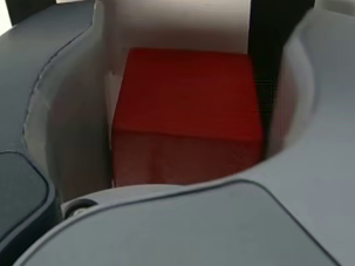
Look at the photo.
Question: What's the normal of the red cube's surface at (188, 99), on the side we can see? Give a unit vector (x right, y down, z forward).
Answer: x=0.03, y=-0.69, z=-0.72

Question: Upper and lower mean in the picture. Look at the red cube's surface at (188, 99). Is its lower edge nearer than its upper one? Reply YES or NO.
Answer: YES

